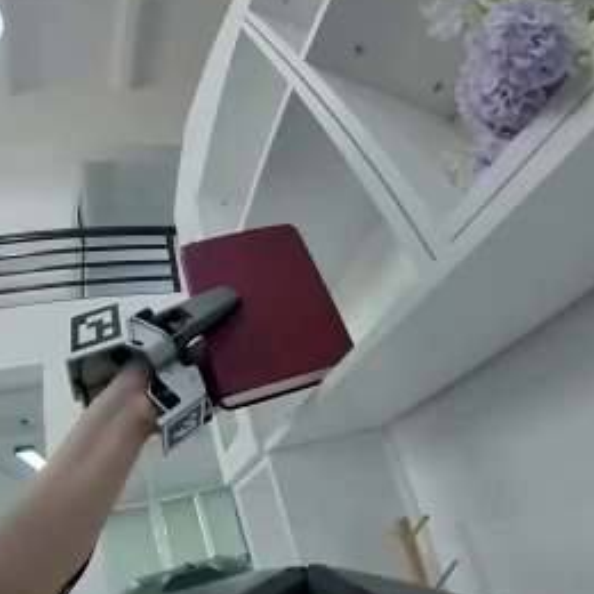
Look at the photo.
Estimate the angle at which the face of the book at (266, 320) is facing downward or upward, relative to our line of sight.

Upward by 35°.

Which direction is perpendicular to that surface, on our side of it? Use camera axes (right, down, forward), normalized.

x=0.12, y=-0.62, z=-0.77

